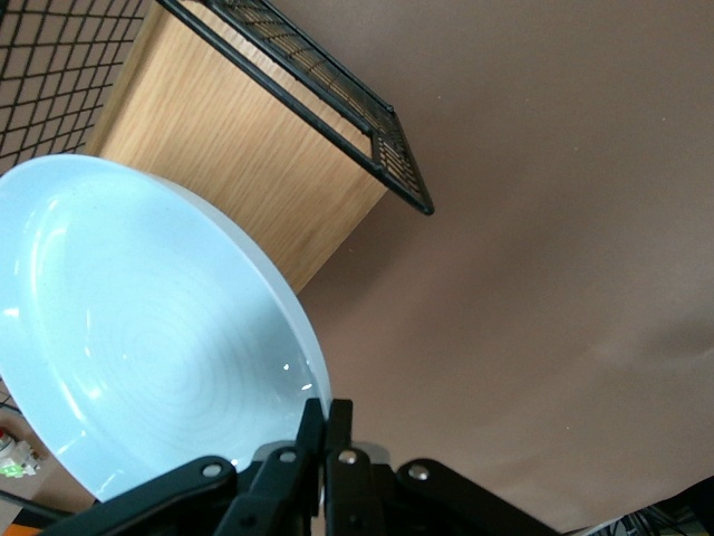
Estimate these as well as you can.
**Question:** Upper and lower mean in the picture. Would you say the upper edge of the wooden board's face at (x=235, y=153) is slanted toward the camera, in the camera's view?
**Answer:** Yes.

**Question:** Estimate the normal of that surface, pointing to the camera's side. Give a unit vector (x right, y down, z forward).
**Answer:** [-0.02, 0.49, -0.87]

